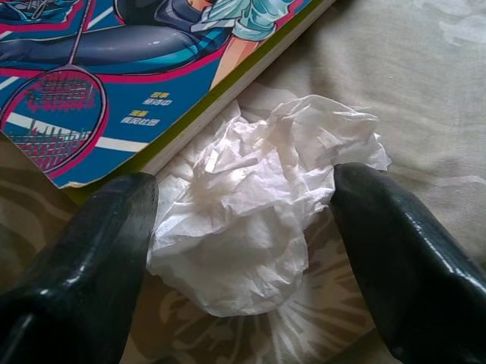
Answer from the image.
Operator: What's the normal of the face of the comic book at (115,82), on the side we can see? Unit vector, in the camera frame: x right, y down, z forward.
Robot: [-0.09, -0.45, -0.89]
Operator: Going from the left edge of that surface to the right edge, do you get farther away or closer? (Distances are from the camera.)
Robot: closer
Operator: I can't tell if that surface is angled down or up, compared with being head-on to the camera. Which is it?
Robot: up
